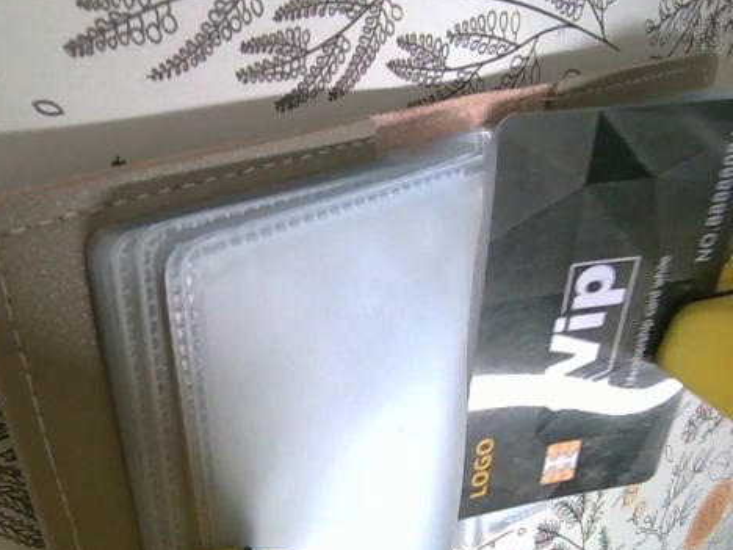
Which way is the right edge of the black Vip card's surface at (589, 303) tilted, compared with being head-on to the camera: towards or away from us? Away
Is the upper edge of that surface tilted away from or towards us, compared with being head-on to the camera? Towards
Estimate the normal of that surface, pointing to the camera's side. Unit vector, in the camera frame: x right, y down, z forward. x=0.46, y=0.29, z=-0.84
